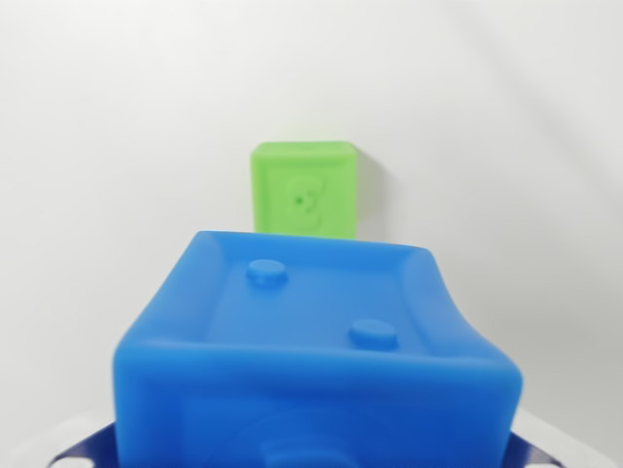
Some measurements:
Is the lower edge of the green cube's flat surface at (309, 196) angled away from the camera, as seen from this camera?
Yep
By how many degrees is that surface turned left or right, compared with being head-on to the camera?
Left by 2°
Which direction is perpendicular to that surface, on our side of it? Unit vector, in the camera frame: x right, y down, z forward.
(-0.04, 0.26, -0.96)
